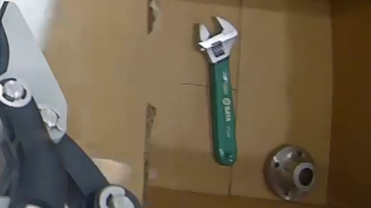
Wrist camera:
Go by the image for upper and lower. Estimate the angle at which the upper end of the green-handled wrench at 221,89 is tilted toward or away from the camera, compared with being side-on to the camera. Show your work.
Ends: upper 214,16; lower 225,166
Axis, lower to upper (right, down, forward): (0.01, -1.00, 0.01)
Result: 3° away from the camera
